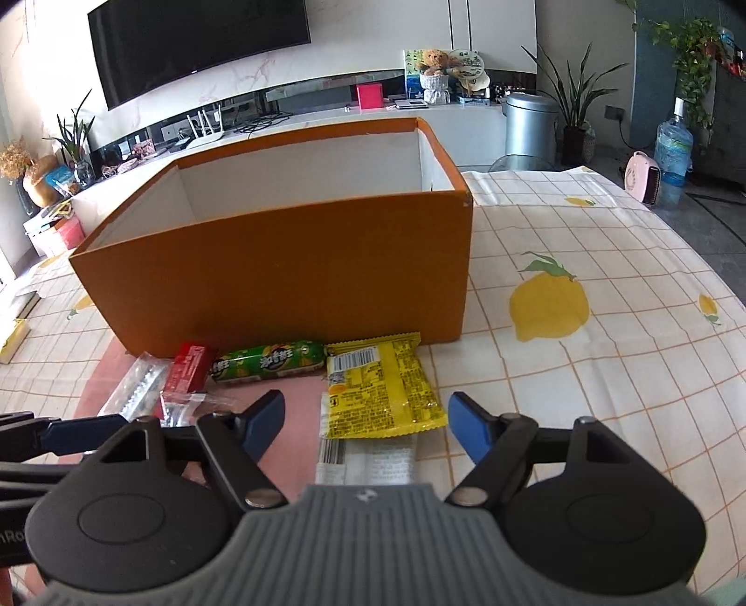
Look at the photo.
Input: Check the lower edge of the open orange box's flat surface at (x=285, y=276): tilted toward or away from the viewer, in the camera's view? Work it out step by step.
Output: Normal (right, down, forward): (0.02, 0.66, -0.75)
Result: Away
